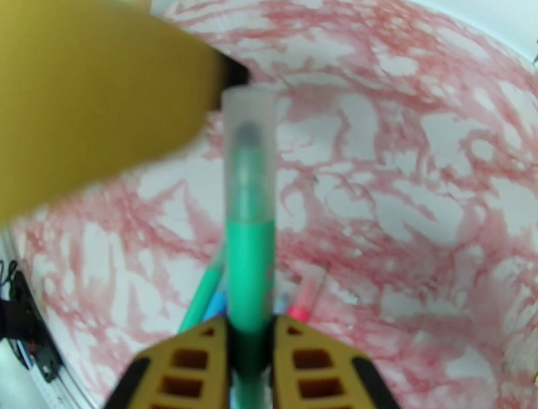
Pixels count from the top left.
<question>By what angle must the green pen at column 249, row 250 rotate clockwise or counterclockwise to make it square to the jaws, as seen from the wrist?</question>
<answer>turn it counterclockwise by 1 deg</answer>
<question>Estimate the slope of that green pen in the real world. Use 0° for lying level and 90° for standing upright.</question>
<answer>25 deg</answer>
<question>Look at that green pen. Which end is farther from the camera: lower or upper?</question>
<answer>lower</answer>
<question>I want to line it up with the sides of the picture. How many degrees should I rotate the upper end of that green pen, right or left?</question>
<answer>0 deg</answer>
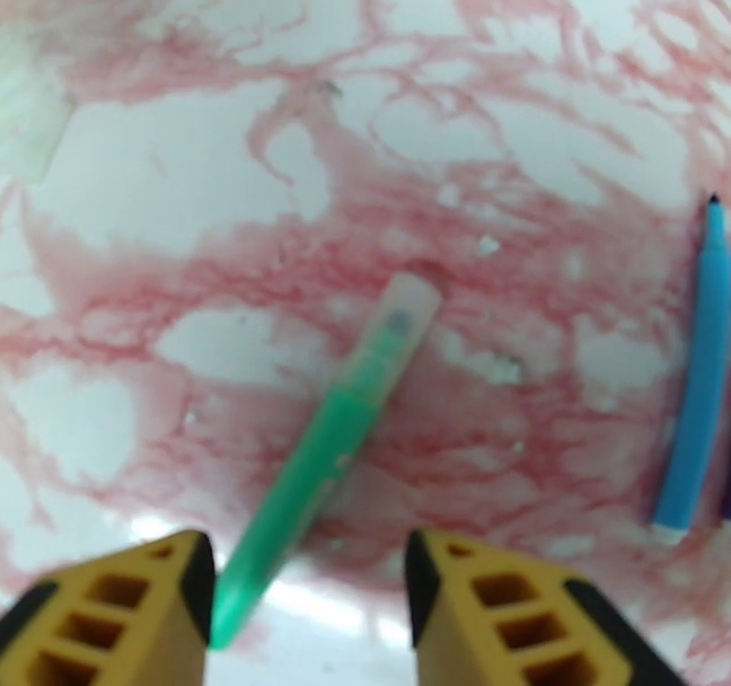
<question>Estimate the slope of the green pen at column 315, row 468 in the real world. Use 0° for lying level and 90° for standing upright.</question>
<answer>6 deg</answer>
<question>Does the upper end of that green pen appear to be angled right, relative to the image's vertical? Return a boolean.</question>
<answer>true</answer>
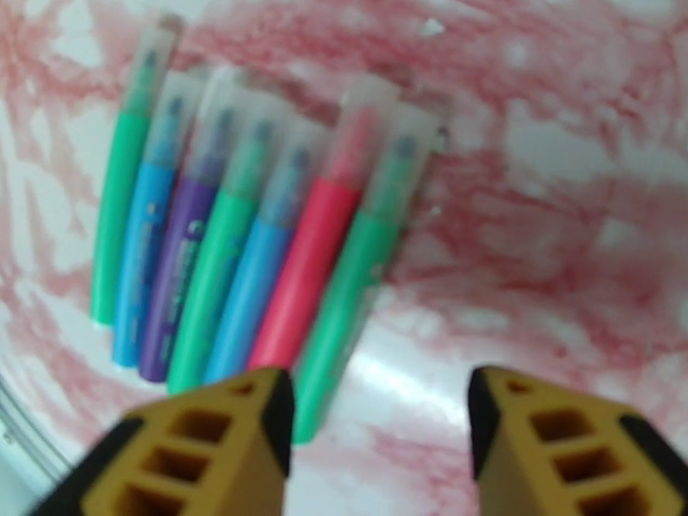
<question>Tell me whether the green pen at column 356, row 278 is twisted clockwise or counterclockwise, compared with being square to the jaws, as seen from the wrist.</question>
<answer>clockwise</answer>
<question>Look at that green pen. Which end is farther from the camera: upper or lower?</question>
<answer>lower</answer>
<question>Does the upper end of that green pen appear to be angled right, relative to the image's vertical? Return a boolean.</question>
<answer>true</answer>
